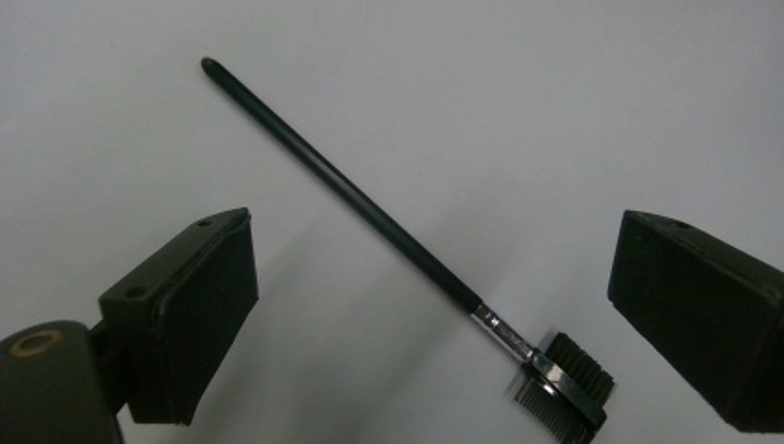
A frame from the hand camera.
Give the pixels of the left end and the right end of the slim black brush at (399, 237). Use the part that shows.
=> (203, 60) and (604, 423)
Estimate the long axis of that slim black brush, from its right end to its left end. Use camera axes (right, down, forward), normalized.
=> [-0.74, -0.67, 0.05]
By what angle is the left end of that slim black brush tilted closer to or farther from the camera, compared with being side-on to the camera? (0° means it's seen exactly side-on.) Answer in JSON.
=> {"direction": "farther", "degrees": 1}
